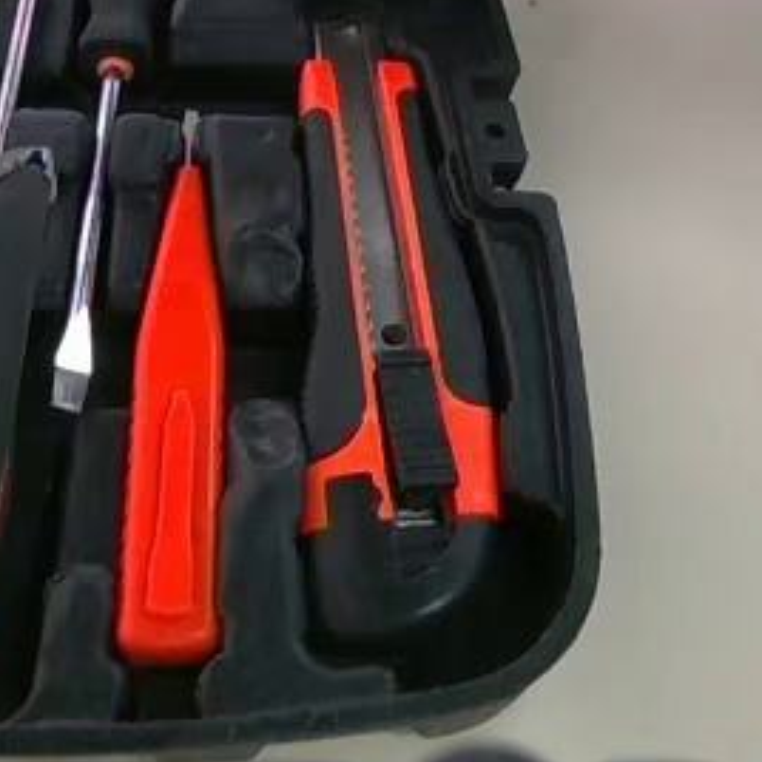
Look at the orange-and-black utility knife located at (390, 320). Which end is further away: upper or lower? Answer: The upper end
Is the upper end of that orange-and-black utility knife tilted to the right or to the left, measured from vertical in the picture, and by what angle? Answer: To the left by 6 deg
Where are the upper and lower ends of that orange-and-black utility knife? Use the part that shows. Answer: (360, 23) and (422, 643)
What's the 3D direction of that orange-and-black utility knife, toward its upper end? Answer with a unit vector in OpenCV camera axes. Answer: (-0.08, -0.87, 0.48)
